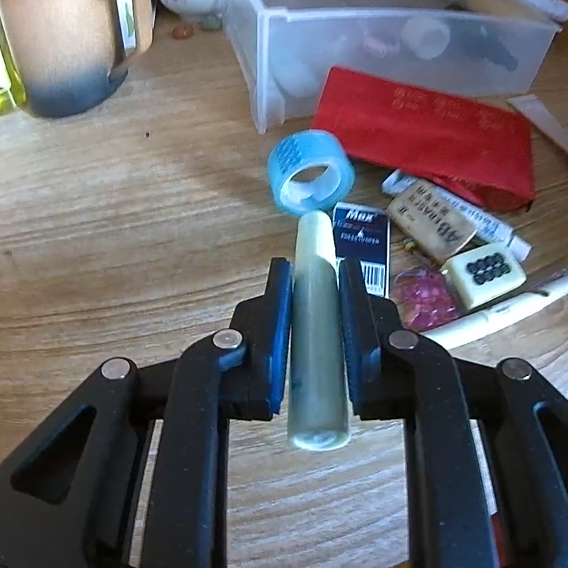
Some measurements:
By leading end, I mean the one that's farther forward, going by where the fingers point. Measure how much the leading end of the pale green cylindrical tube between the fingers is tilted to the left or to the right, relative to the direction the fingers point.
0 deg

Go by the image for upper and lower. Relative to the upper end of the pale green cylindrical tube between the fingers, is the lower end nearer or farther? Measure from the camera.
nearer

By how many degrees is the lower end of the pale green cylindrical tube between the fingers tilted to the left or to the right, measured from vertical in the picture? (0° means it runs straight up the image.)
right by 1 deg

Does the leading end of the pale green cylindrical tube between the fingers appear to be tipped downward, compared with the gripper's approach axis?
no

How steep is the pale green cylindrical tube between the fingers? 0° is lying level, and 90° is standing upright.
16 deg

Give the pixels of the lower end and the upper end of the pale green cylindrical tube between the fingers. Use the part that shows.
318,450 and 314,211

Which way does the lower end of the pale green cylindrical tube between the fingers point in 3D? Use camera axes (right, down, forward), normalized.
x=-0.06, y=0.73, z=-0.68

